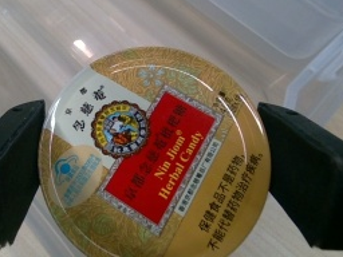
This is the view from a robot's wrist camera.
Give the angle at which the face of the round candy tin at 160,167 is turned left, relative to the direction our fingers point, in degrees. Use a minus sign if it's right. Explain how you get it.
Normal (right, down, forward): [0.18, -0.09, -0.98]
Fingers: [-0.17, -0.41, 0.90]
Result: 0
